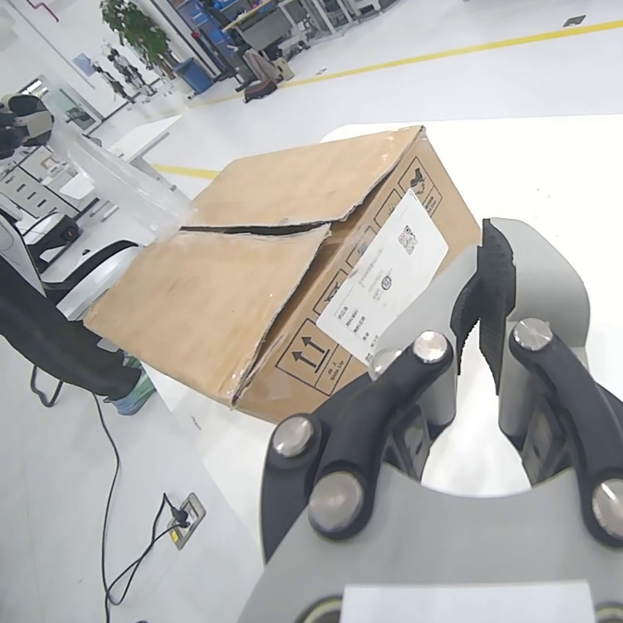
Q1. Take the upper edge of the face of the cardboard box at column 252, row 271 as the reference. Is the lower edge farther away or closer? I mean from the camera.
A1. closer

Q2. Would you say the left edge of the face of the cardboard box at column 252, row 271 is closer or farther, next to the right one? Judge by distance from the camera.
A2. farther

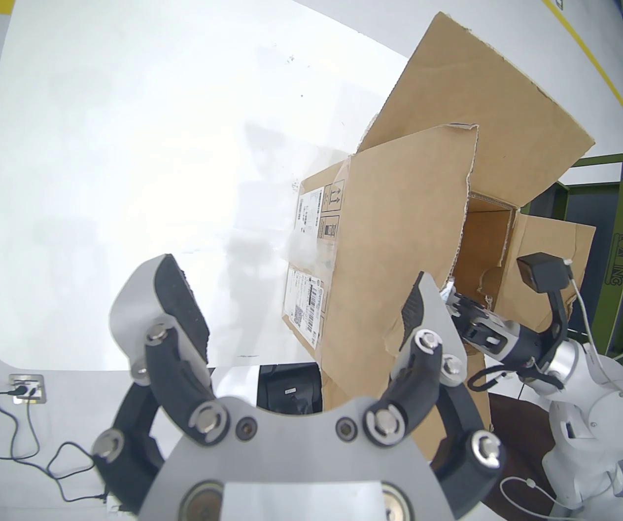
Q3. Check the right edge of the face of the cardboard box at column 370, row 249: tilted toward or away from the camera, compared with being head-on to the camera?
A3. toward

